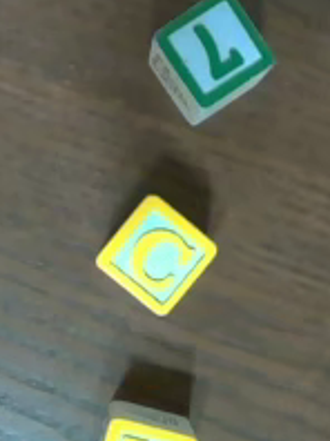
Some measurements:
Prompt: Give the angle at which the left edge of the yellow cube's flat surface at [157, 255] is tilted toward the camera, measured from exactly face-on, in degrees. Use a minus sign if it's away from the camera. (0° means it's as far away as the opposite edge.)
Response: 3

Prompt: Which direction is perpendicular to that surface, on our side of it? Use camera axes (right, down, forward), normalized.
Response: (0.06, -0.01, -1.00)

